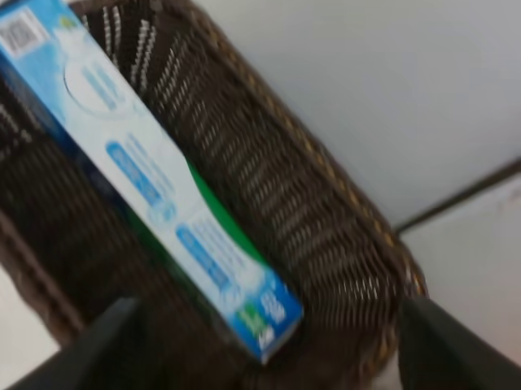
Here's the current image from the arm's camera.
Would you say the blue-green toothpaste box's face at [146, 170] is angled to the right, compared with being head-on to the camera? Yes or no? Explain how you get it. Normal (right, down, forward): x=0.46, y=-0.05, z=-0.89
Result: yes
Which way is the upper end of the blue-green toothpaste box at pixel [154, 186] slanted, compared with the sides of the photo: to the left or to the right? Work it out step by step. Ends: upper [2, 5]; lower [285, 343]
Result: to the left
